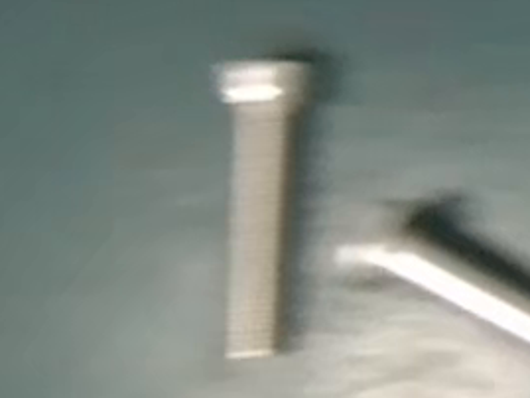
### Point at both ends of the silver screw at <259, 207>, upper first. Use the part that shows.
<268, 56> and <250, 357>

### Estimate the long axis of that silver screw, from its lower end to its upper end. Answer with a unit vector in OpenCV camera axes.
(0.06, -1.00, -0.04)

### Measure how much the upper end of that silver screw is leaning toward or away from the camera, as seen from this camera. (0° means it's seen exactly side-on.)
3 degrees toward the camera

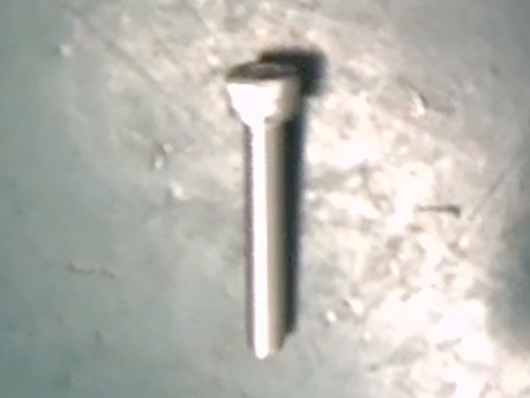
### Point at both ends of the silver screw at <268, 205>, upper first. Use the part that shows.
<265, 60> and <271, 356>

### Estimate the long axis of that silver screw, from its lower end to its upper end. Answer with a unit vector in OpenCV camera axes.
(-0.04, -0.91, -0.42)

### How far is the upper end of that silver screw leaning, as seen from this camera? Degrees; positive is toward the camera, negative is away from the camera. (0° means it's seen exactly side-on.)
26

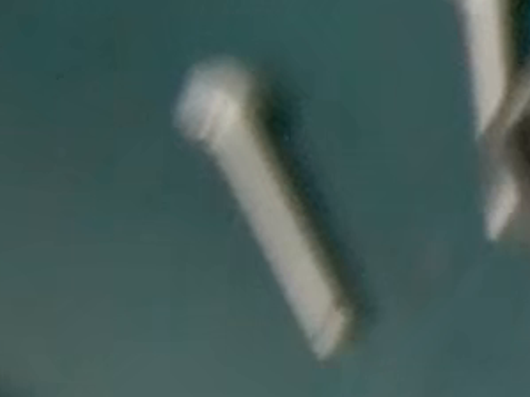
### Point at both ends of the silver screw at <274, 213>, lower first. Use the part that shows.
<345, 352> and <197, 60>

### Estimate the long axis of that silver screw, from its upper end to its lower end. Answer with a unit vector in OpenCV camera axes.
(0.29, 0.85, -0.44)

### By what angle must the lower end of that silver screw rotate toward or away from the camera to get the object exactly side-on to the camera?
turn it 26 degrees away from the camera

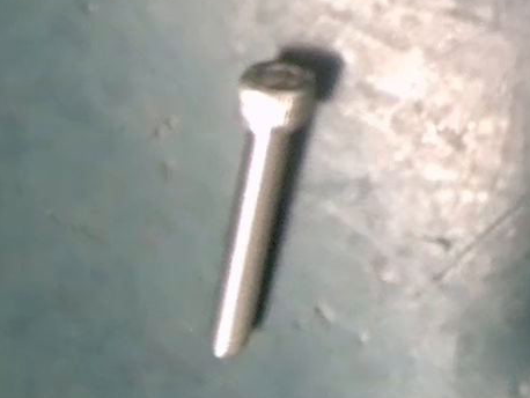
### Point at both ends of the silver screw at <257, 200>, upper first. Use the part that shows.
<286, 60> and <224, 358>

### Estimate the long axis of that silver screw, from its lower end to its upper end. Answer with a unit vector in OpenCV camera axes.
(0.11, -0.80, -0.59)

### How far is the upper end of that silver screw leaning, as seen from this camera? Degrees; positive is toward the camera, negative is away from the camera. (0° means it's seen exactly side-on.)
37

